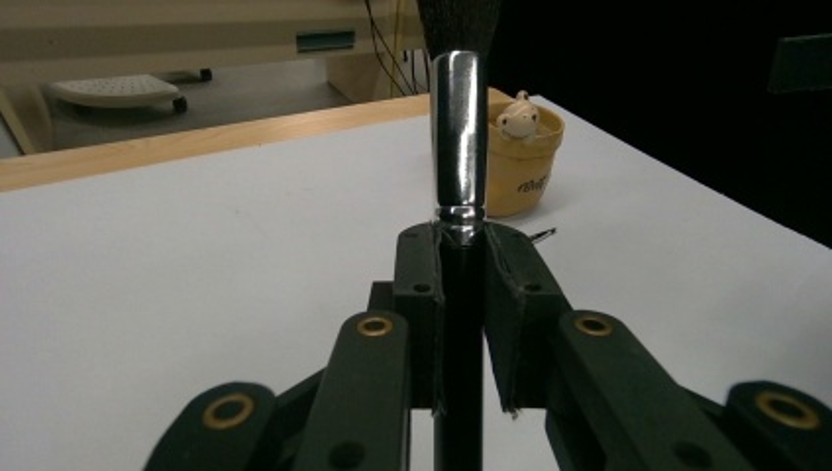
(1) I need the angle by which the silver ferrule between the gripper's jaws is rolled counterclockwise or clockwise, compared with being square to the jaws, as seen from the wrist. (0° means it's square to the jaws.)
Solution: 0°
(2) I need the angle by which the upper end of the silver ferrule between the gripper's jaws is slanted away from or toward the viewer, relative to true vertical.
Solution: 36° away
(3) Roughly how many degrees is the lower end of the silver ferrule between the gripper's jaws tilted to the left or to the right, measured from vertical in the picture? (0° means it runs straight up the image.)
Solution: 0°
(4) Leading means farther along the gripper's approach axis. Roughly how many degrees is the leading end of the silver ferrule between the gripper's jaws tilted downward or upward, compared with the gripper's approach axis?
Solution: 75° up
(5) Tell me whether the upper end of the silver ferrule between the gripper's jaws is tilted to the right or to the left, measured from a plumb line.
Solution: left
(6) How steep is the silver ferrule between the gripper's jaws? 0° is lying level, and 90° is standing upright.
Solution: 52°
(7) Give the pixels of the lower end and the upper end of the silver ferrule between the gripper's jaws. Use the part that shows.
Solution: (459, 244) and (459, 51)
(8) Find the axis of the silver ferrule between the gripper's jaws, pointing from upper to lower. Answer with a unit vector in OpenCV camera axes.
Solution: (0.00, 1.00, 0.05)
